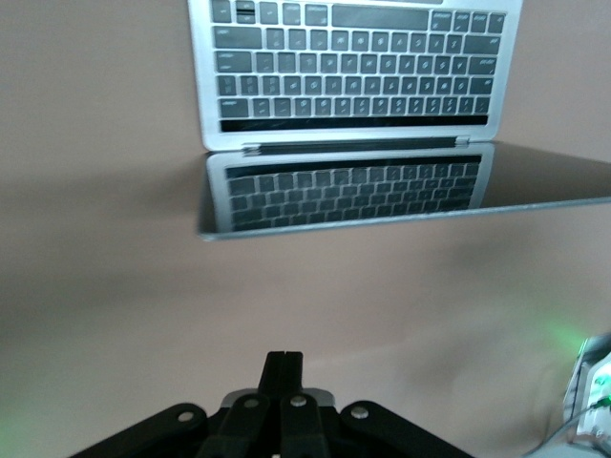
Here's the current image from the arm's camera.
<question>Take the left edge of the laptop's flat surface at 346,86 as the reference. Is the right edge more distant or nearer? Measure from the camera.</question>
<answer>more distant</answer>
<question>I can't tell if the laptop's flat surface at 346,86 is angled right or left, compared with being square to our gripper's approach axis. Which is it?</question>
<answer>right</answer>
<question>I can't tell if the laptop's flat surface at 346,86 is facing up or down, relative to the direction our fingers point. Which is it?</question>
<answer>down</answer>
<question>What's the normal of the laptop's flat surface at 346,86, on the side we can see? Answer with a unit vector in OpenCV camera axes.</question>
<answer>x=0.22, y=0.38, z=-0.90</answer>
